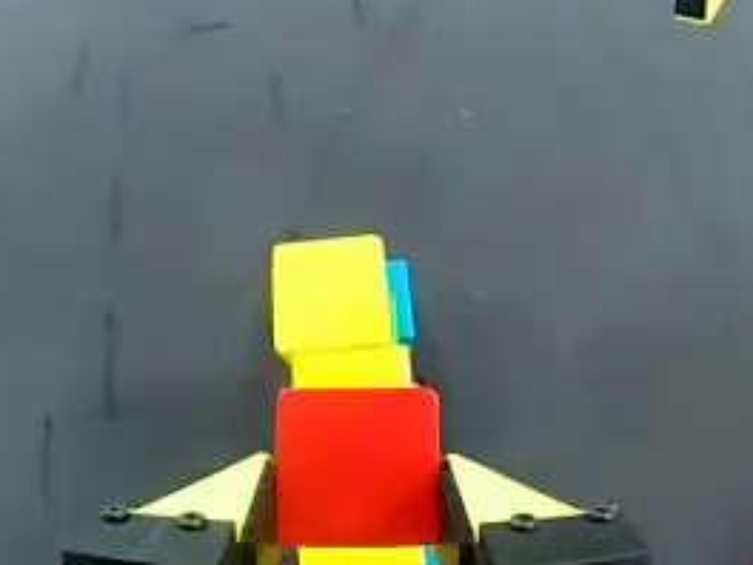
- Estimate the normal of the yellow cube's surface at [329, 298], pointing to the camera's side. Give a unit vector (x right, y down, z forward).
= [-0.05, -0.32, -0.94]
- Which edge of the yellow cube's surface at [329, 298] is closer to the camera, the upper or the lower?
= the lower edge
